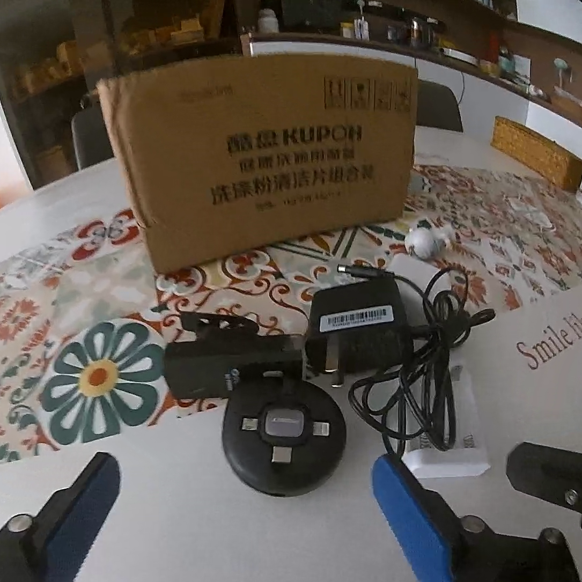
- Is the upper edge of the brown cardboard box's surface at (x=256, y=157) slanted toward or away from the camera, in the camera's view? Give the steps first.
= Normal (right, down, forward): (0.42, 0.60, -0.68)
Result: toward
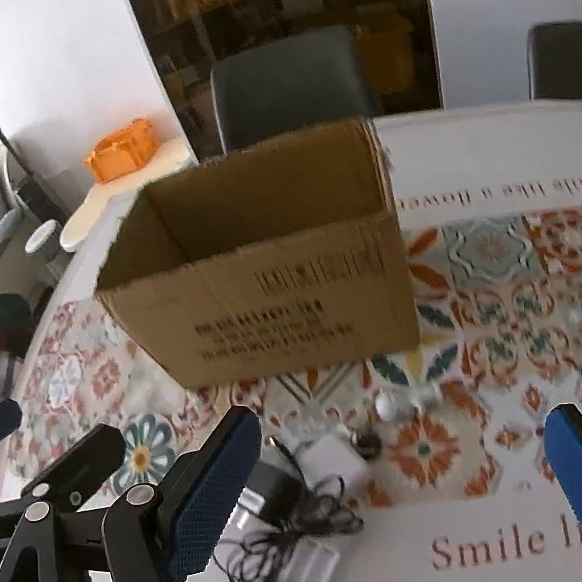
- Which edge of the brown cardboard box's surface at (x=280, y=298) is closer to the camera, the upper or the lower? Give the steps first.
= Normal (right, down, forward): (-0.04, 0.75, -0.66)
Result: upper
